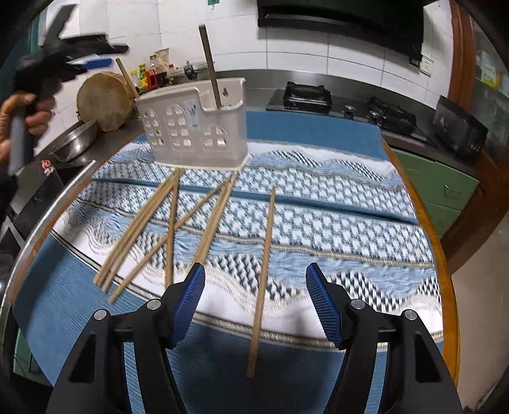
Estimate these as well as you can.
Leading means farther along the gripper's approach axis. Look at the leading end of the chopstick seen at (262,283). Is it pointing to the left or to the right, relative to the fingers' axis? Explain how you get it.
Ends: upper (273,186); lower (249,378)
Axis, lower to upper (right, down, forward): x=0.14, y=-0.73, z=0.68
Fingers: x=-0.01, y=-0.21, z=0.98
Result: To the right.
